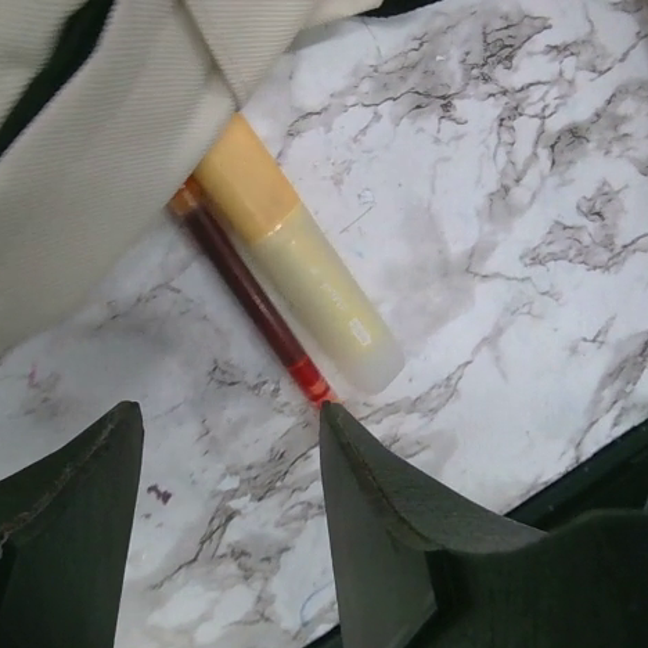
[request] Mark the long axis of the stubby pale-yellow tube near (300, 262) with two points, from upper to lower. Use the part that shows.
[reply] (211, 134) and (386, 386)
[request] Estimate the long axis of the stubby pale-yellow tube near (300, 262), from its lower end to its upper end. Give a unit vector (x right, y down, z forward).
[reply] x=-0.51, y=-0.72, z=-0.47
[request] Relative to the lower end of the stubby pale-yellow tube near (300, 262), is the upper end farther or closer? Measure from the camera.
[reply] closer
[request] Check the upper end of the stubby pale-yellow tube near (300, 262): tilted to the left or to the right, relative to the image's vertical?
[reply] left
